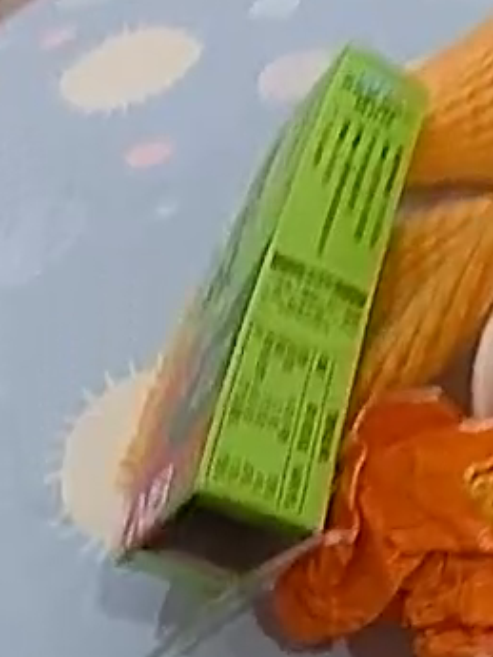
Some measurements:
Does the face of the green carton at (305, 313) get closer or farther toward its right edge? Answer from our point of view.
farther
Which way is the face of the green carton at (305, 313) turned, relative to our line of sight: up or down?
up
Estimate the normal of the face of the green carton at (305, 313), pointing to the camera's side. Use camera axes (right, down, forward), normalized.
[0.32, -0.60, -0.73]
